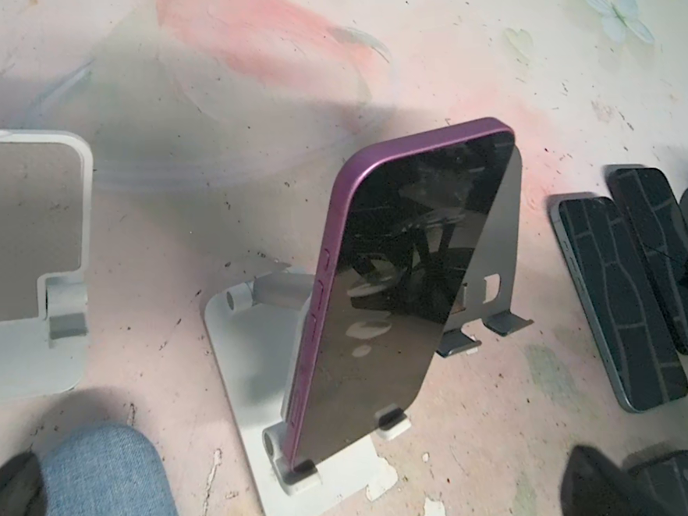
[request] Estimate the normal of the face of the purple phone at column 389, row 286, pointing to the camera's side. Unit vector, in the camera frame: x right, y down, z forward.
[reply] [0.57, 0.62, -0.54]
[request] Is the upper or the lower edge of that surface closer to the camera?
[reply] Upper
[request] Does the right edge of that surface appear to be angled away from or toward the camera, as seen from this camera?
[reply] Away
